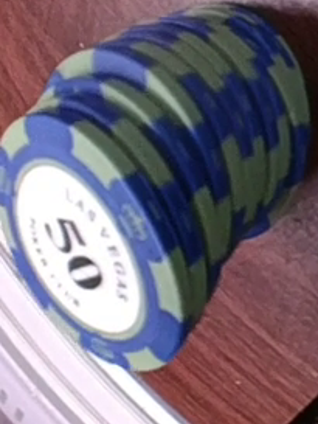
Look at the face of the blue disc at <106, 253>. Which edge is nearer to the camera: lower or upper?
Upper.
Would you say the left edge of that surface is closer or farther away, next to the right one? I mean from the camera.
Farther away.
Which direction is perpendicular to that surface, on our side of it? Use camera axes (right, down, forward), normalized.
x=-0.62, y=0.42, z=-0.66
